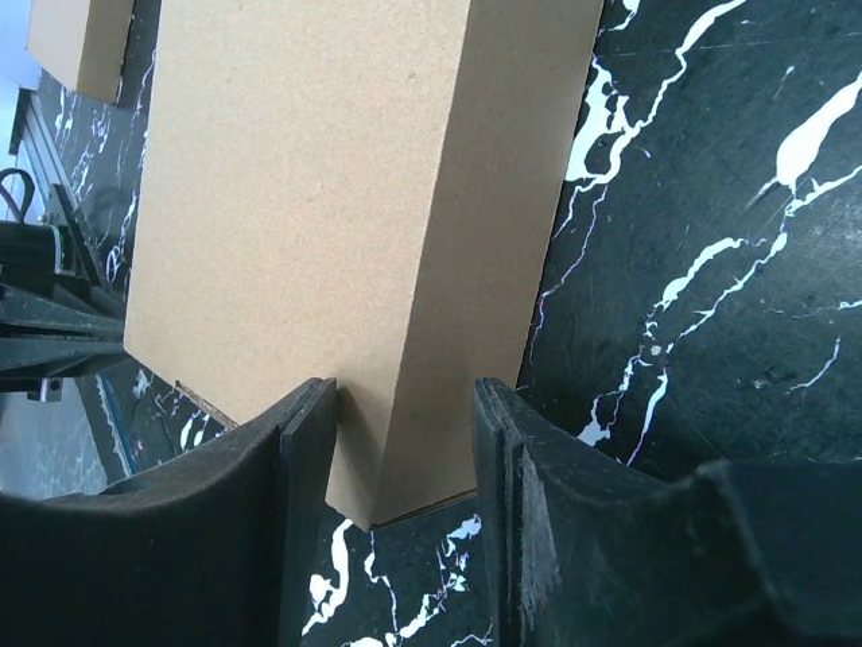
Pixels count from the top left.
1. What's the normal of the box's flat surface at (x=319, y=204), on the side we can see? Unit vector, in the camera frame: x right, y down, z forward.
(-0.64, -0.02, -0.77)
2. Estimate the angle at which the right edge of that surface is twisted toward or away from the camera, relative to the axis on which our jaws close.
41° toward the camera.
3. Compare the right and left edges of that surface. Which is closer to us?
The right edge.
